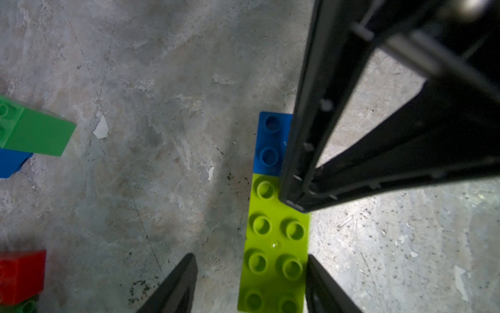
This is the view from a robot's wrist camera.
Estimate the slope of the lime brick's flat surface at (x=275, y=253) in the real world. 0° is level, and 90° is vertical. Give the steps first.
Normal (right, down, forward): [-0.05, -0.17, -0.98]
Up: [-0.05, -0.14, -0.99]
Result: 2 degrees.
